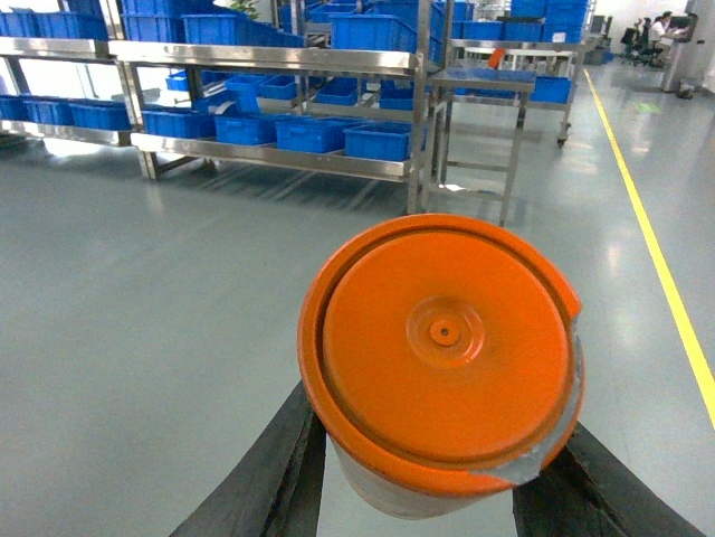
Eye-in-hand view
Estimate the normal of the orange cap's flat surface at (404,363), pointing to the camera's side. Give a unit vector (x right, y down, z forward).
x=-0.02, y=-0.26, z=-0.97

